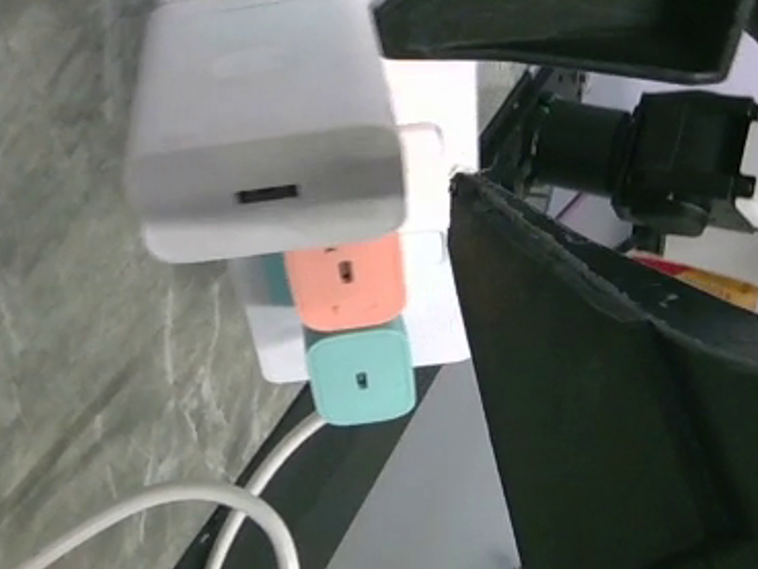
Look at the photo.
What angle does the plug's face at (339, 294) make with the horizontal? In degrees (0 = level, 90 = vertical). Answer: 52 degrees
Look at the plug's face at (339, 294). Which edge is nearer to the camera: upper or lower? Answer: Upper
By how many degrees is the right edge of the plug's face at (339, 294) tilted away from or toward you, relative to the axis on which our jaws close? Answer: 2 degrees away
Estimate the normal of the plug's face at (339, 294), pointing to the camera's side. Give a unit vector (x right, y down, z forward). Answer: x=0.13, y=0.72, z=-0.68
